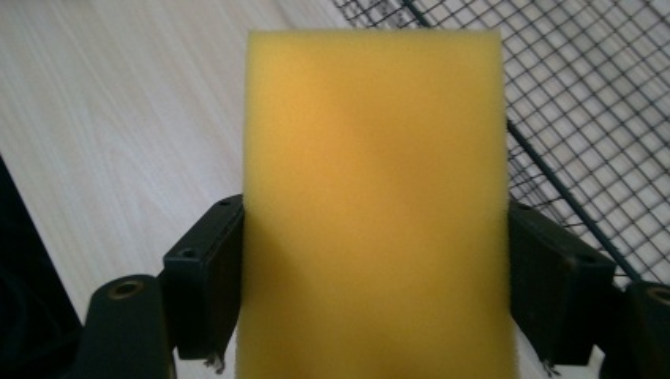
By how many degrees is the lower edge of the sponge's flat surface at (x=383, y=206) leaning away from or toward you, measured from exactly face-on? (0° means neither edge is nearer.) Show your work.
Normal (right, down, forward): (-0.01, -0.08, -1.00)
Result: 2° toward
